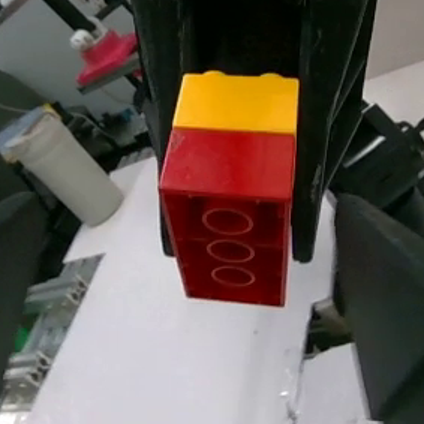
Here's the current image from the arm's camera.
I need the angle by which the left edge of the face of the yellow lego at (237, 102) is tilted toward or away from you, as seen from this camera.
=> away by 1°
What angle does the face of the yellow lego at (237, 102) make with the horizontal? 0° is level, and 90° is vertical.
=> 36°
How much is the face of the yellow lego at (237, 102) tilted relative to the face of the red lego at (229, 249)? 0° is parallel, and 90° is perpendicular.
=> 82°
